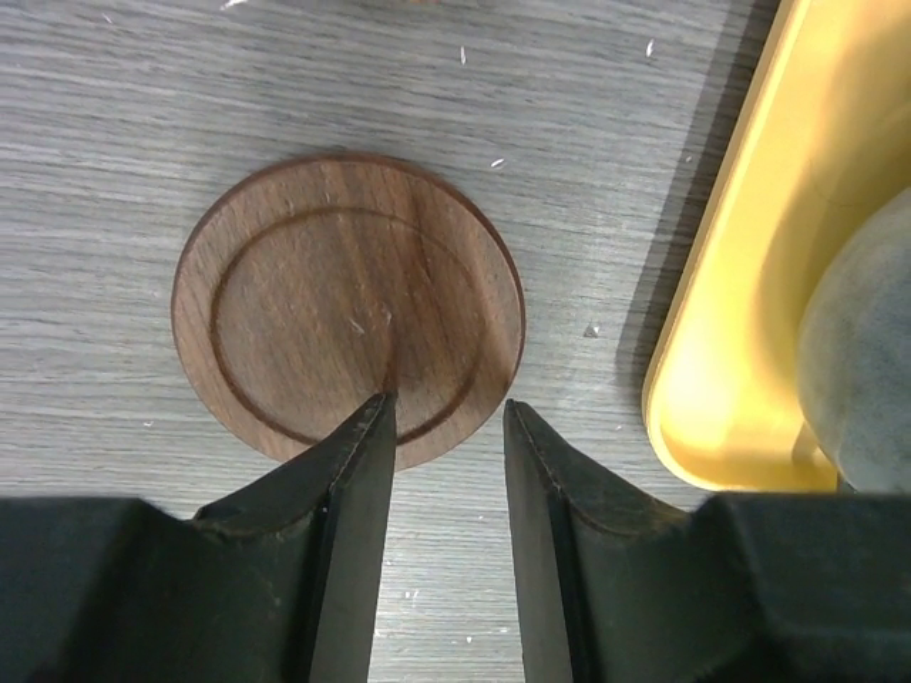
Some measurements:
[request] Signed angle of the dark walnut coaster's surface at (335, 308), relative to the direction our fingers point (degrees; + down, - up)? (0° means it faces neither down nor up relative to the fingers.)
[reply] -24
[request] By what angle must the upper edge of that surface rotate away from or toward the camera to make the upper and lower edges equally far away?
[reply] Turn it away from the camera by 23°
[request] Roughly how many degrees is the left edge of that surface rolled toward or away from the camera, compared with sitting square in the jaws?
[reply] Toward by 5°
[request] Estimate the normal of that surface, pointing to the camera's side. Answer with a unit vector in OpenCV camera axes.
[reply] (0.08, 0.44, -0.89)
